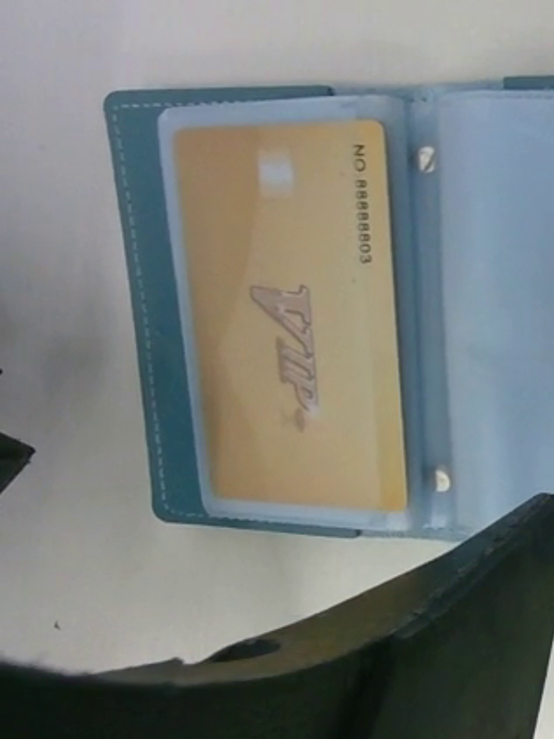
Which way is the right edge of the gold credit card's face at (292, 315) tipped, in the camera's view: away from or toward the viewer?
Toward
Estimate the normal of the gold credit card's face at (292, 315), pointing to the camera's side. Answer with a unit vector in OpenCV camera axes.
[-0.68, 0.10, -0.72]
